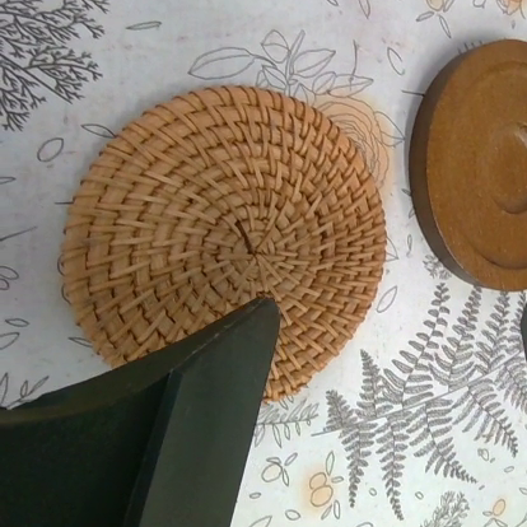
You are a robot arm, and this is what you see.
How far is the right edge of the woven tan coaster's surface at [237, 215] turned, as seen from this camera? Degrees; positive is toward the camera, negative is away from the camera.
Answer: -17
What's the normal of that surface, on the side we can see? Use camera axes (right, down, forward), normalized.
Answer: x=0.34, y=0.13, z=-0.93
